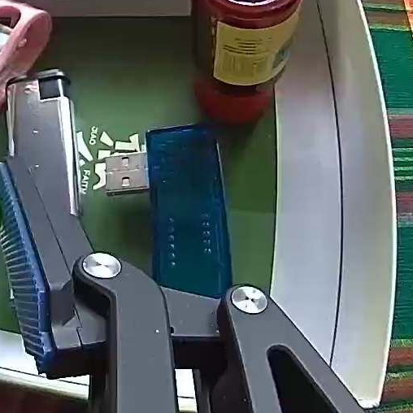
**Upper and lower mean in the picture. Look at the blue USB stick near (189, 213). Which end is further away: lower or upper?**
upper

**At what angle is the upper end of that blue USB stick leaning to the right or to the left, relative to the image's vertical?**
2° left

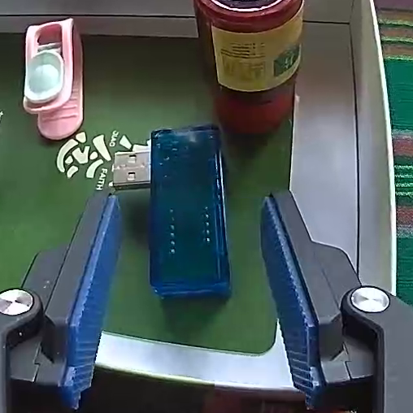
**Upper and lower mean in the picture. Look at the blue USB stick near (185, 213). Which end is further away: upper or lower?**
upper

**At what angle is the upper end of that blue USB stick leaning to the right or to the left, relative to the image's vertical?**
4° left

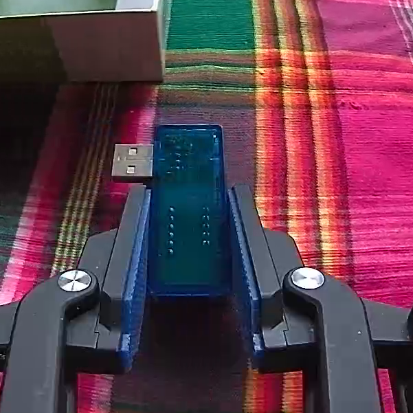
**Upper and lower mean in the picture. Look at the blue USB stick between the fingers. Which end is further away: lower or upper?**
upper

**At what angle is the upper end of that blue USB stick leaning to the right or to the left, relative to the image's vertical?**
4° left

